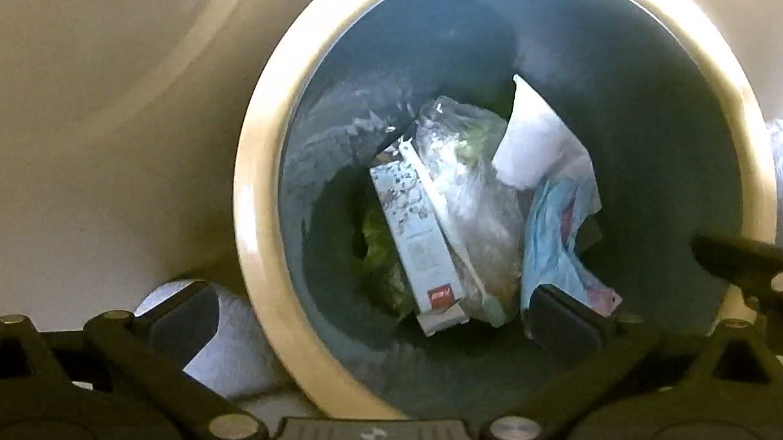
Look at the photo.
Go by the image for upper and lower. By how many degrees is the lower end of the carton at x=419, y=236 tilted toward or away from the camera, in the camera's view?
0°
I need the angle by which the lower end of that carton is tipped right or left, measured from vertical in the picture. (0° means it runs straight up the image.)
17° right
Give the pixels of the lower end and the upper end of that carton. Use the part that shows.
x=448, y=330 and x=389, y=141
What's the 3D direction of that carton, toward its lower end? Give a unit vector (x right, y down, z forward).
x=0.29, y=0.95, z=-0.05
